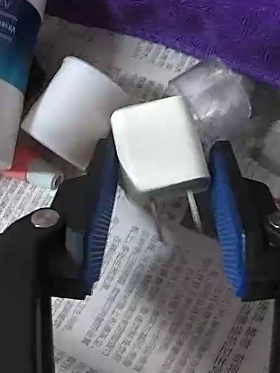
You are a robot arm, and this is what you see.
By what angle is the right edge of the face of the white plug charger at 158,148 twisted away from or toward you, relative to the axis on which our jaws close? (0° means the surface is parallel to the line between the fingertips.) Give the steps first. Normal (right, down, forward): [-0.15, -0.15, -0.98]
Line between the fingertips: [1.00, 0.01, -0.06]
Result: toward me by 5 deg
